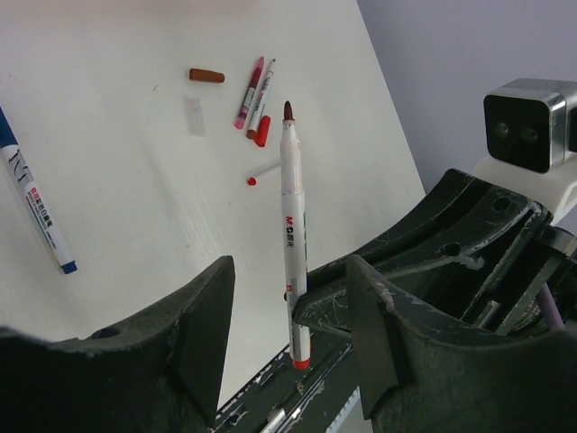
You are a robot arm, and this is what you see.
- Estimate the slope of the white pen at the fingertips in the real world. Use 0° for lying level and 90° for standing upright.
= 25°.
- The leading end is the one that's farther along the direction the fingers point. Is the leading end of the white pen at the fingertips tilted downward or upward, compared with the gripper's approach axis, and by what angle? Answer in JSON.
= {"direction": "up", "degrees": 63}
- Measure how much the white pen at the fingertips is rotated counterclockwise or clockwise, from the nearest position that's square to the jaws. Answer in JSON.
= {"direction": "CCW", "degrees": 2}
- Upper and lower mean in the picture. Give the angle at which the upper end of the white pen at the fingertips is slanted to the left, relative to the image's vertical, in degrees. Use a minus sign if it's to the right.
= 2
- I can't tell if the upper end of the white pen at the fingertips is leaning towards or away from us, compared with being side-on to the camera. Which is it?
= Towards.
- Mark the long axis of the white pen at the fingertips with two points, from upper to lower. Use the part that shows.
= (289, 101) and (300, 369)
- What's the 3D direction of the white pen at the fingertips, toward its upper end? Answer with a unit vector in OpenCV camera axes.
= (-0.04, -0.92, -0.40)
